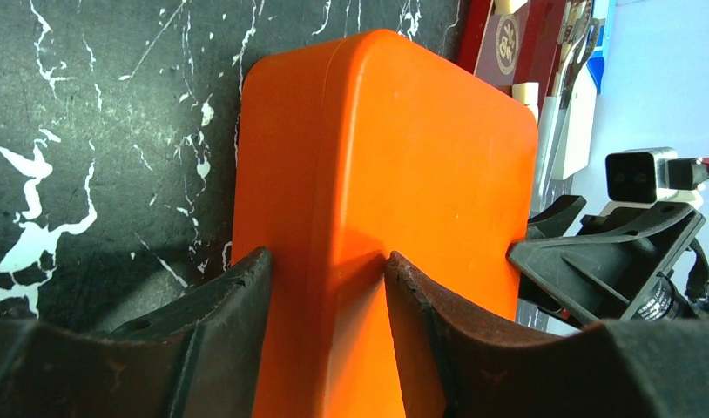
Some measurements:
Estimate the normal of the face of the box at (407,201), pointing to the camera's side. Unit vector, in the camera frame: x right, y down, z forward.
[0.74, 0.12, -0.66]
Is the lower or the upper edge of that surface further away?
lower
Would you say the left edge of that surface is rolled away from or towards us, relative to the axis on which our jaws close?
towards
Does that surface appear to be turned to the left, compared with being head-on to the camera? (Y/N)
N
